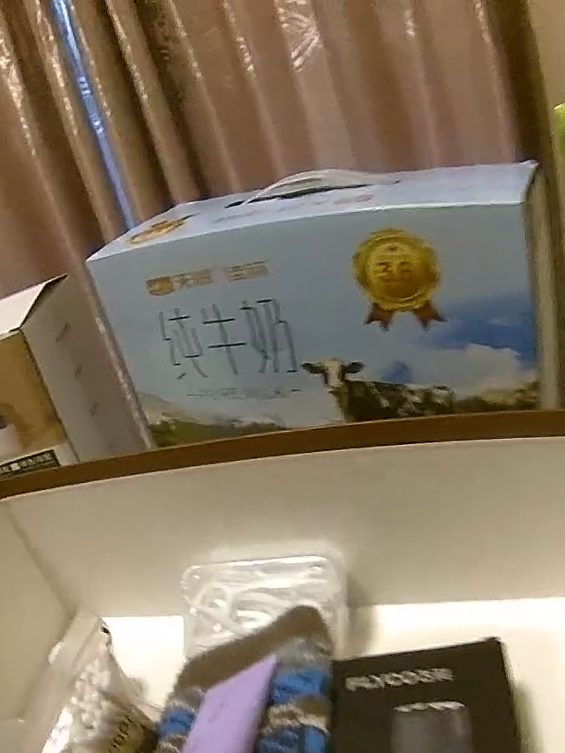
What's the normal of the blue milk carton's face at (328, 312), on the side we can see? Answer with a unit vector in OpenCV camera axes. [-0.38, 0.45, -0.81]
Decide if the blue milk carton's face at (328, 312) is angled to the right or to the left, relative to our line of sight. to the left
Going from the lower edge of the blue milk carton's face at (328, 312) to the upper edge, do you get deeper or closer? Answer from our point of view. closer
